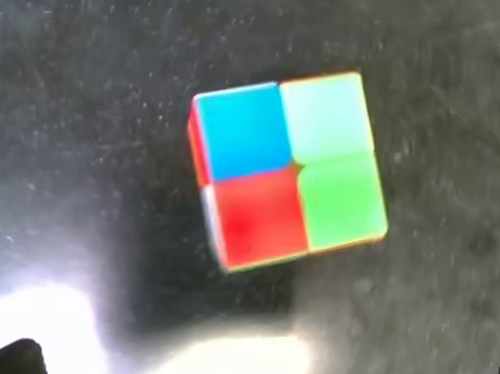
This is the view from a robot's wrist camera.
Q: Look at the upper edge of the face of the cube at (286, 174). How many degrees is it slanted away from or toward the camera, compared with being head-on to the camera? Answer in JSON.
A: {"direction": "away", "degrees": 4}
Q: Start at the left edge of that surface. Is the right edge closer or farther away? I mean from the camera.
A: farther away
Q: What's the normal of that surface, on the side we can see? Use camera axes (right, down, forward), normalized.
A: [0.11, -0.04, -0.99]
